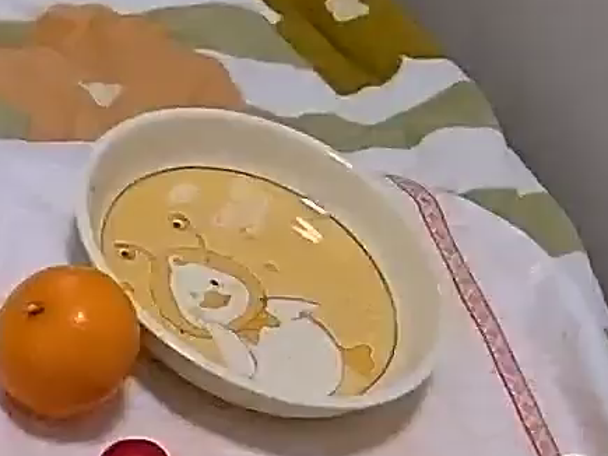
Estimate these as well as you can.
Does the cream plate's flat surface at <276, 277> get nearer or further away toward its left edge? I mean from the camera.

nearer

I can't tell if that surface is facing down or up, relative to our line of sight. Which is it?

up

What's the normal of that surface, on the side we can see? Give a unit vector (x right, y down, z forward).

(0.37, -0.72, -0.59)

